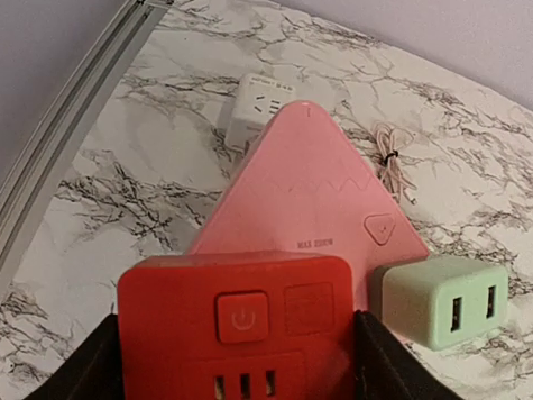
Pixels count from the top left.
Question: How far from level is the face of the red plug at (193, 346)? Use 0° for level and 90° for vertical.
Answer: 17 degrees

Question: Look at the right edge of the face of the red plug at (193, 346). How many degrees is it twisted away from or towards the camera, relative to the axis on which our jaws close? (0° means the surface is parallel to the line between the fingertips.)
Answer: away from the camera by 8 degrees

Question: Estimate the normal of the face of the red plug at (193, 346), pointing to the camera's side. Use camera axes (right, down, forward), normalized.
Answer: [0.19, -0.11, -0.97]

